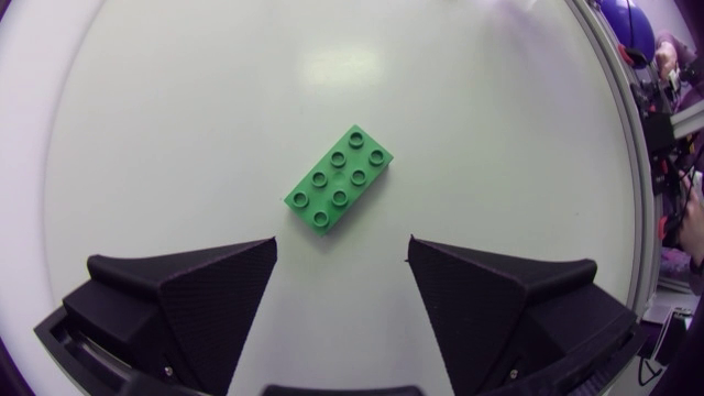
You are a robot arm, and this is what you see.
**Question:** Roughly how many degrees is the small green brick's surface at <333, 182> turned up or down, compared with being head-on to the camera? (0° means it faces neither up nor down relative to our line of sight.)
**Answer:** Up by 6°.

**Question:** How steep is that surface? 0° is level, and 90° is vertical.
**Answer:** 3°.

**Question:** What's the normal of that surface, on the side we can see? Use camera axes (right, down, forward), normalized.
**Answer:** x=0.05, y=-0.03, z=-1.00

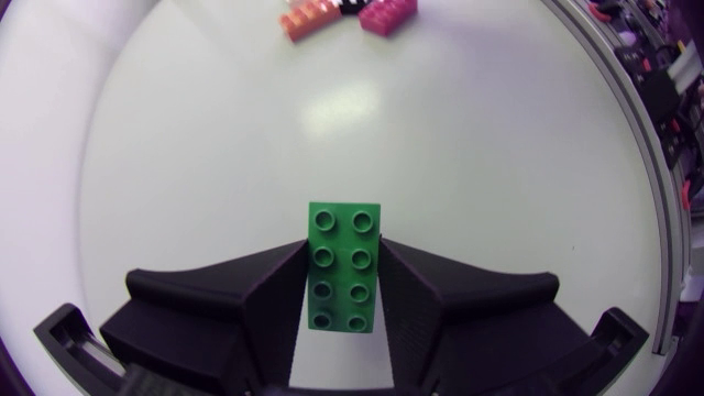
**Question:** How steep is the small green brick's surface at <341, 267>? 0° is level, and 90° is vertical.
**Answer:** 9°.

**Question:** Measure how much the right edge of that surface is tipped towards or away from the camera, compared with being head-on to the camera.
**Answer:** Towards by 6°.

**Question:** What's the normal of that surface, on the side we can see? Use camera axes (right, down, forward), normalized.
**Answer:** x=-0.06, y=-0.07, z=-1.00

